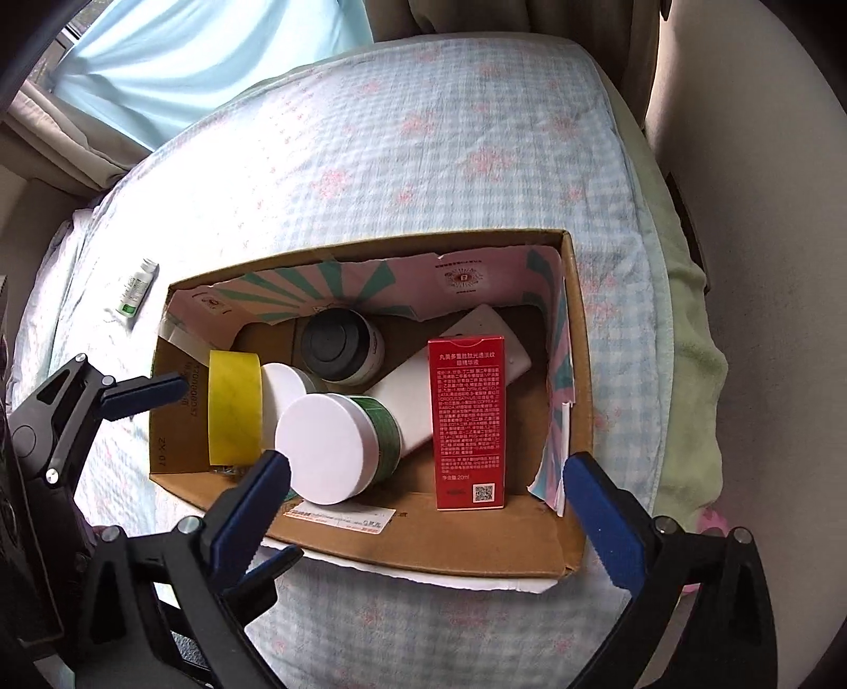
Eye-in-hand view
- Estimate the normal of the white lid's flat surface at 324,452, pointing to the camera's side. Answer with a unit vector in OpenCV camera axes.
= (-0.30, -0.16, -0.94)
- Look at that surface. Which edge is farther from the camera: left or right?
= the left edge
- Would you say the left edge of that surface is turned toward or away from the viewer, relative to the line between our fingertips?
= away from the viewer
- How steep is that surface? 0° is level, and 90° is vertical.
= 6 degrees
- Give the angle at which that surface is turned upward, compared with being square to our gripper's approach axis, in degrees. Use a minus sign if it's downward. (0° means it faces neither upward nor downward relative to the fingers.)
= 22
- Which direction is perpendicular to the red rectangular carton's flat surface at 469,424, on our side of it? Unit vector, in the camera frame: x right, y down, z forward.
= (-0.10, 0.06, -0.99)
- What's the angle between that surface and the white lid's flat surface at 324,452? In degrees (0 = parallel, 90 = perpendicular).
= 17 degrees
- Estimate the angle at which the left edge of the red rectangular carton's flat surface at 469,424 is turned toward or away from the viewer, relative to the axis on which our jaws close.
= 6 degrees away from the viewer
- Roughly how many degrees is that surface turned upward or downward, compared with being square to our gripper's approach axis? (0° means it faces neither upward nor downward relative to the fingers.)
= 8 degrees upward
